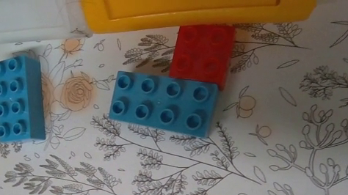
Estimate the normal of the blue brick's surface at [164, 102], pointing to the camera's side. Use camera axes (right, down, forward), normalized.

[-0.20, -0.21, -0.96]

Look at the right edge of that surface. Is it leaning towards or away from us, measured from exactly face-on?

towards us

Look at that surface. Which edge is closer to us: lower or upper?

the lower edge

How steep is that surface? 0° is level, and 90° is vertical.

1°

